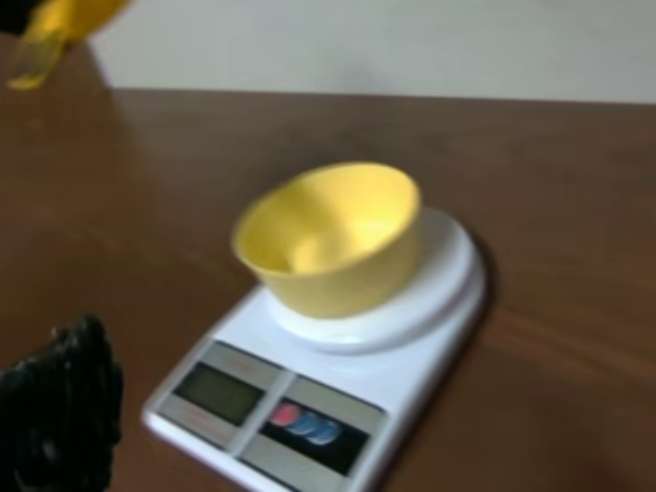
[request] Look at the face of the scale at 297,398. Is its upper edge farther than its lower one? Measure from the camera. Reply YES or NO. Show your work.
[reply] Normal (right, down, forward): (-0.34, -0.72, -0.60)
Result: YES
